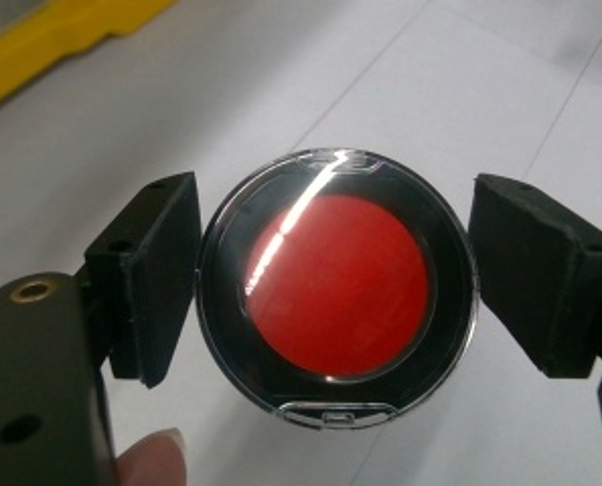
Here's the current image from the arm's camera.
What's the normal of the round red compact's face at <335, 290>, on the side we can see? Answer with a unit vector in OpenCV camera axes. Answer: [-0.01, -0.24, -0.97]
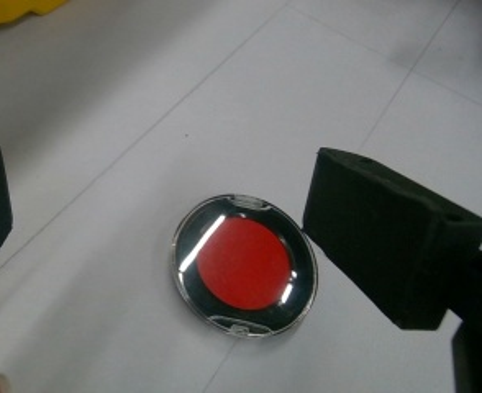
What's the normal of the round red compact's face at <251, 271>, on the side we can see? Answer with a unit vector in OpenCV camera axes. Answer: [0.28, -0.46, -0.84]
